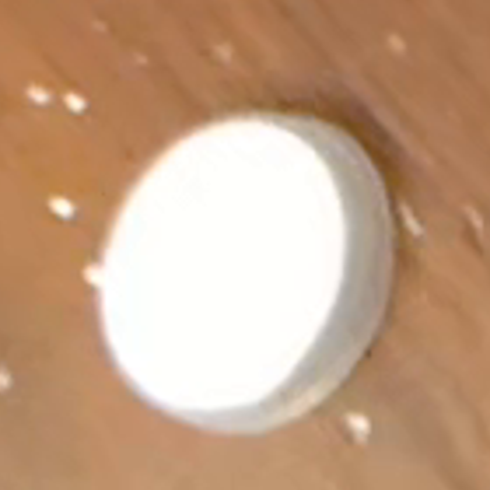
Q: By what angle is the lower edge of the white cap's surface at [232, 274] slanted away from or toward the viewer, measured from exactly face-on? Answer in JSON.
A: {"direction": "toward", "degrees": 7}
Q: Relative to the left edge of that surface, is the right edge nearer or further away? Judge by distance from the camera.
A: nearer
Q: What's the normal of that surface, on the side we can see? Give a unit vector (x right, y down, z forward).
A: (-0.30, -0.13, -0.94)
